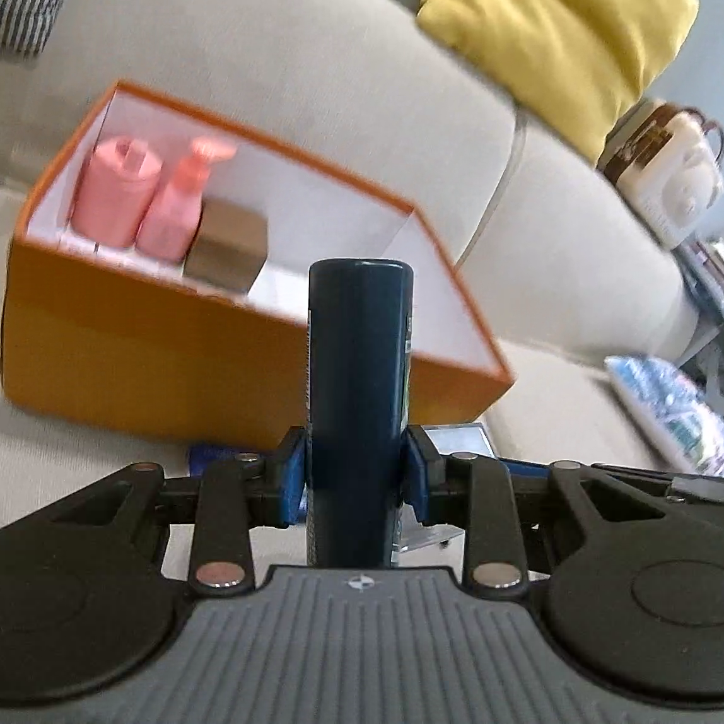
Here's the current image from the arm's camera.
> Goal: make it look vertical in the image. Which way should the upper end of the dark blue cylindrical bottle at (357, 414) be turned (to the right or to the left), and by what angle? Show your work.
Ends: upper (366, 258); lower (348, 569)
Result: Turn it 3 degrees left.
